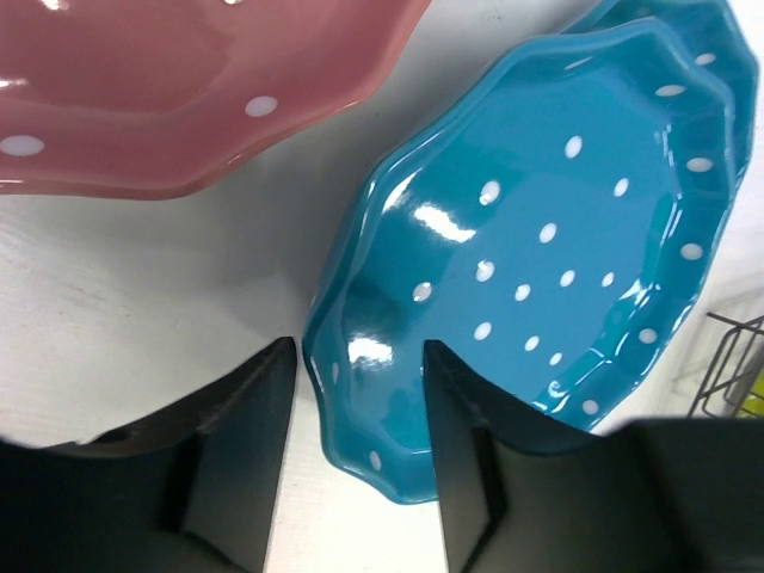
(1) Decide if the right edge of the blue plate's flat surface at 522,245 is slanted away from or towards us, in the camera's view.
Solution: away
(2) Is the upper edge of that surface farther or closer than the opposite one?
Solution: closer
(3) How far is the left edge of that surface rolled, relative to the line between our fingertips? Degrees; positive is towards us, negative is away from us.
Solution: 26
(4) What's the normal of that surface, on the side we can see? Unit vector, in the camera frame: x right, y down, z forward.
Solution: (0.44, 0.44, -0.78)
